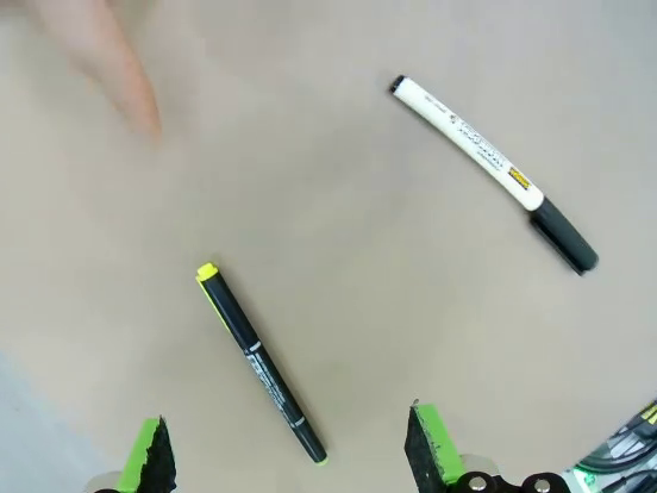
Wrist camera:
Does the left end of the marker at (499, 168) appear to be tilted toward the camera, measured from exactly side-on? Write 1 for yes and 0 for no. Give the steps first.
Ends: left (396, 79); right (592, 268)
Axis, right to left (right, down, forward): [-0.78, -0.61, -0.08]
Result: 1

